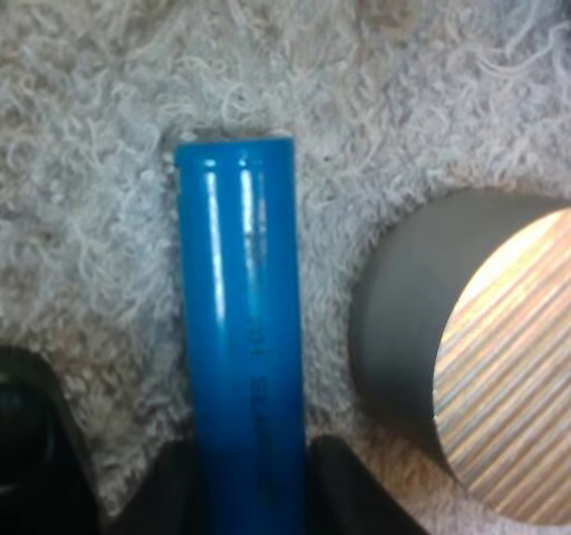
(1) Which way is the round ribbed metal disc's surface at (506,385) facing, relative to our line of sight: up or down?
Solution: down
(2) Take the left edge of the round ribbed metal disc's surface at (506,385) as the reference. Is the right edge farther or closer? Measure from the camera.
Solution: farther
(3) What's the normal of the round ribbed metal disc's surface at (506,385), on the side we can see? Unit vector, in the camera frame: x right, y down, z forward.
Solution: [0.29, 0.18, -0.94]
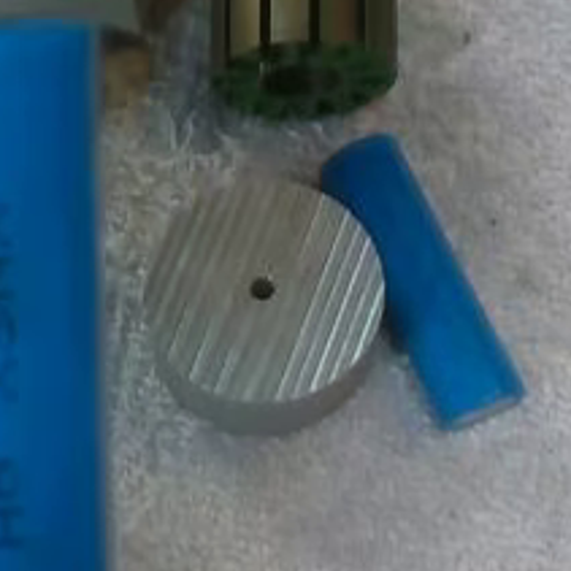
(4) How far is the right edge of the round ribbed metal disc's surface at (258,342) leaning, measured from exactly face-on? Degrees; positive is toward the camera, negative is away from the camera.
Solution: 4
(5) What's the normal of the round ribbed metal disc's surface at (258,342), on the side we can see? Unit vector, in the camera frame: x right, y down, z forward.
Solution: [-0.06, -0.33, -0.94]
